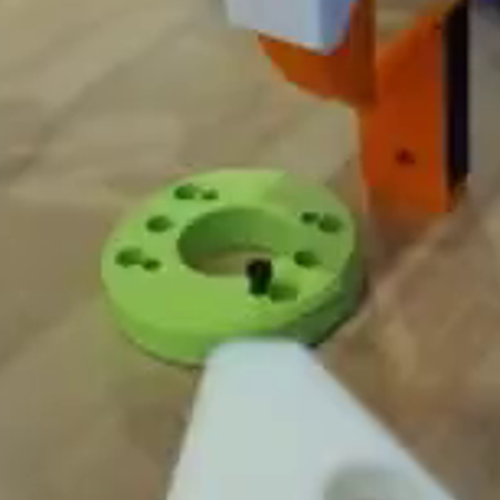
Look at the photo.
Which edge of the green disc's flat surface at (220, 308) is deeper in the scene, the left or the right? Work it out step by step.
Normal (right, down, forward): x=-0.12, y=-0.75, z=-0.65
Result: left
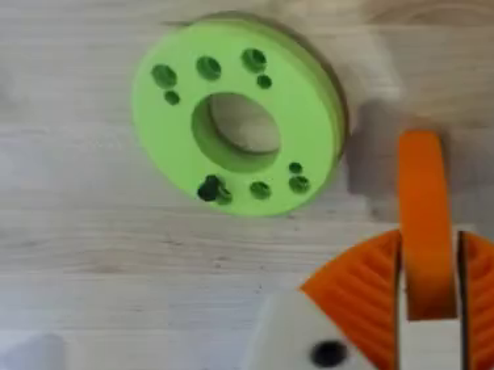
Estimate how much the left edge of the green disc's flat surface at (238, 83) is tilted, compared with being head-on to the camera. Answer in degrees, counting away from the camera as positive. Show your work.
Normal (right, down, forward): x=-0.30, y=0.49, z=-0.82
Result: 20
